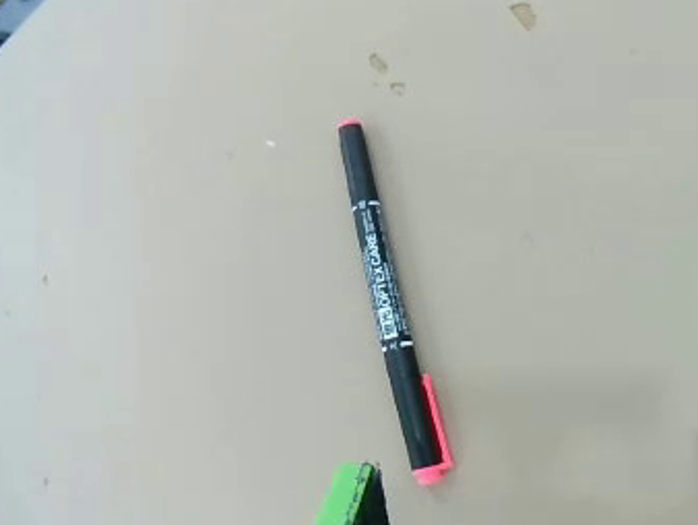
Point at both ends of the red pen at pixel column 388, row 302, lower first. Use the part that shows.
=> column 437, row 481 and column 346, row 121
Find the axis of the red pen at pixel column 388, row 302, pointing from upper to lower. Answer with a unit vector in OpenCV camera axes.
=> (0.22, 0.94, -0.24)
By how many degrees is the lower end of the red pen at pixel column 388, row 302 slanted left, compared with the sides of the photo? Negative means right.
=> -14
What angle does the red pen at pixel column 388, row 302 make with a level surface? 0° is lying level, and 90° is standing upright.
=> 0°.
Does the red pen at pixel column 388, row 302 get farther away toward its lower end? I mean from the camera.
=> No.
